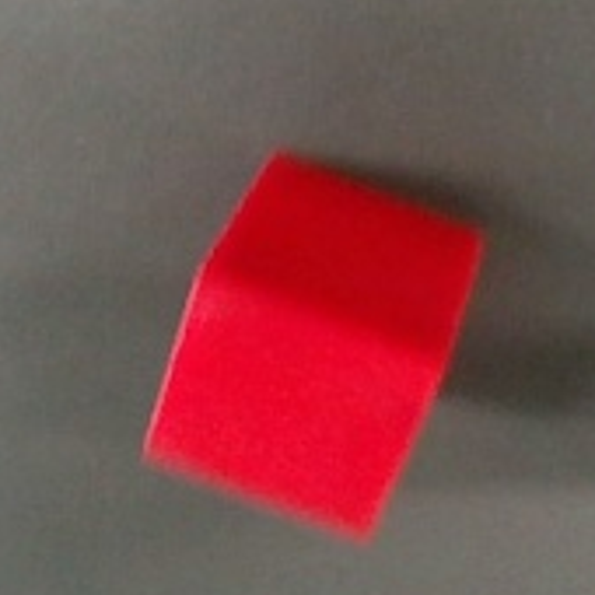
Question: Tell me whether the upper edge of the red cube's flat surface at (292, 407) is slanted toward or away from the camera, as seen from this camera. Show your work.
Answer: Normal (right, down, forward): x=-0.24, y=0.53, z=-0.81
Result: toward

